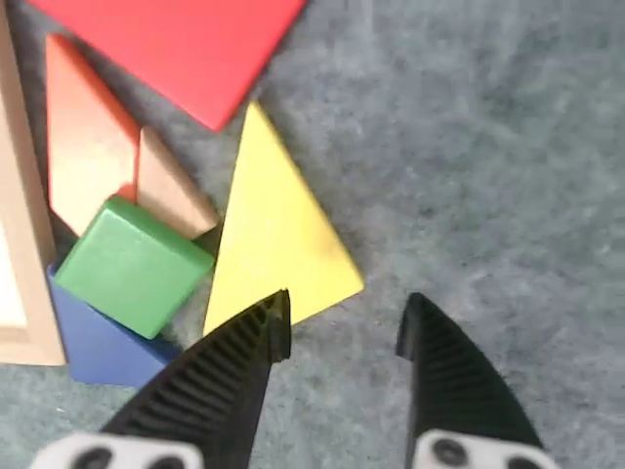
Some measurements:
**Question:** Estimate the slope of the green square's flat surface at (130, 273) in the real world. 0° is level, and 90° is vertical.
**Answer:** 2°

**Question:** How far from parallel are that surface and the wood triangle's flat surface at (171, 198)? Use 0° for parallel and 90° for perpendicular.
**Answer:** 1°

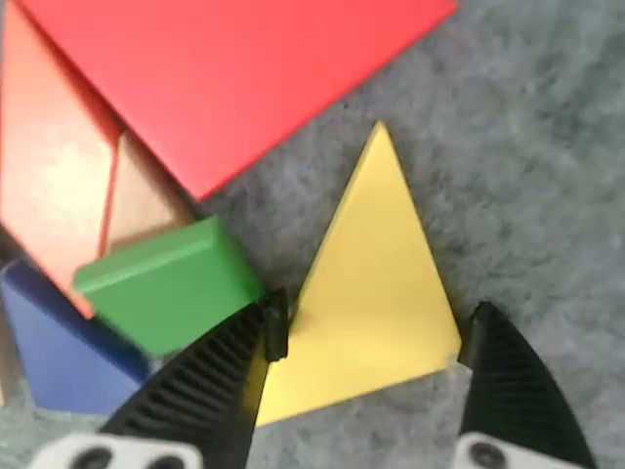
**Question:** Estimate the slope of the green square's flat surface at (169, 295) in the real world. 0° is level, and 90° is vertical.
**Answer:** 18°

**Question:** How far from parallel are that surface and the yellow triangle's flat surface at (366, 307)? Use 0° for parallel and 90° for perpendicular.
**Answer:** 18°

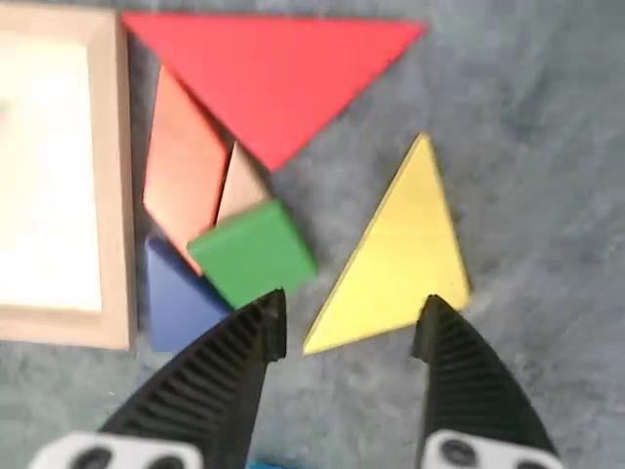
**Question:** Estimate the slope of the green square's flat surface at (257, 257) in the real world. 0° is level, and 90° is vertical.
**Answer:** 10°

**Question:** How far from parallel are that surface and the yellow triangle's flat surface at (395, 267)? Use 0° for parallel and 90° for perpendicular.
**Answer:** 11°

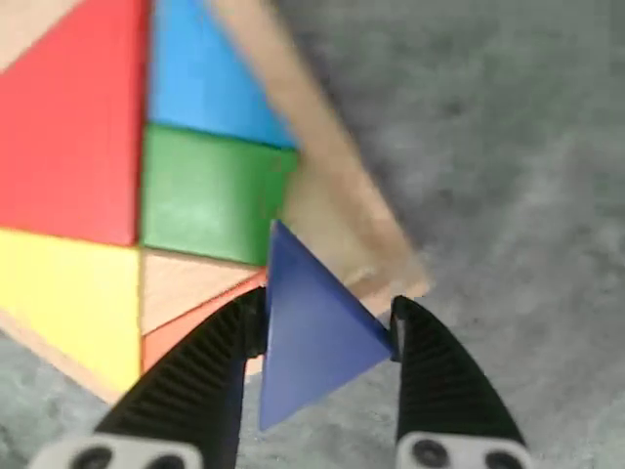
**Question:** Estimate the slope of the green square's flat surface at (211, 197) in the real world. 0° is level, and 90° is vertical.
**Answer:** 3°

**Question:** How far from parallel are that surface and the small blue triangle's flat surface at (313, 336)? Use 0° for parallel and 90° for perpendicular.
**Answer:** 9°

